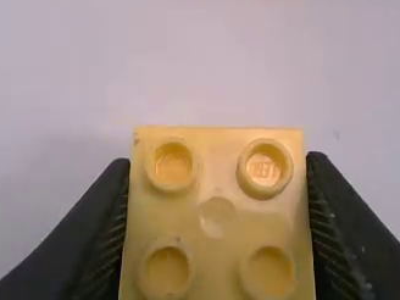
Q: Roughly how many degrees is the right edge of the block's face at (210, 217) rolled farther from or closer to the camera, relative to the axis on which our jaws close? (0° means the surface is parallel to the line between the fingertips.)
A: Farther from the camera by 3 deg.
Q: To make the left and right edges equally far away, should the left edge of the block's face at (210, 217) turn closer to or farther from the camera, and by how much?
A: Turn it farther from the camera by 2 deg.
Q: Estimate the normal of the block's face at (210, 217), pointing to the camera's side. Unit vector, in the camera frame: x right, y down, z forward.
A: [0.02, -0.14, -0.99]
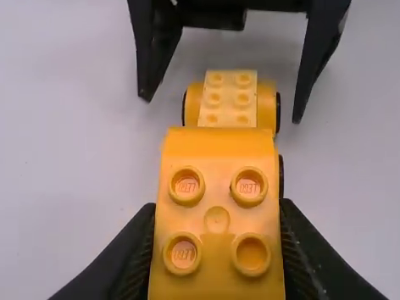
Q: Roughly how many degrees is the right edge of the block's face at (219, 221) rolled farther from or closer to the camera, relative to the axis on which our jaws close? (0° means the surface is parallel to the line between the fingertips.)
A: Closer to the camera by 5 deg.
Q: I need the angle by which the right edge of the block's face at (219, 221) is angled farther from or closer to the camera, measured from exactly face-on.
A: Closer to the camera by 4 deg.
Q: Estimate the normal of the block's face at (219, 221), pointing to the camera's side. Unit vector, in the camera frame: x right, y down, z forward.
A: [-0.13, -0.33, -0.94]
